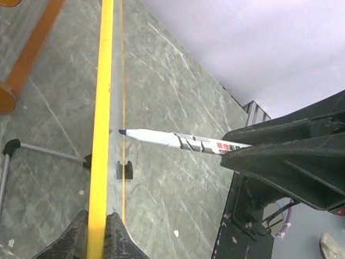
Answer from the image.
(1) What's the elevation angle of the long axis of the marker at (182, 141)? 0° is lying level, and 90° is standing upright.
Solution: 30 deg.
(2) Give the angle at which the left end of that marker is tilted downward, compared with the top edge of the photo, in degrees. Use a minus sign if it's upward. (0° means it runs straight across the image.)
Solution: -9
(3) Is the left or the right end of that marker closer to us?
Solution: The left end.
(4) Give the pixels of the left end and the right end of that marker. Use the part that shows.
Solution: (119, 131) and (248, 151)
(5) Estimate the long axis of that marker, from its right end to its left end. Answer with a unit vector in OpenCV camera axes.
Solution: (-0.98, -0.17, -0.12)
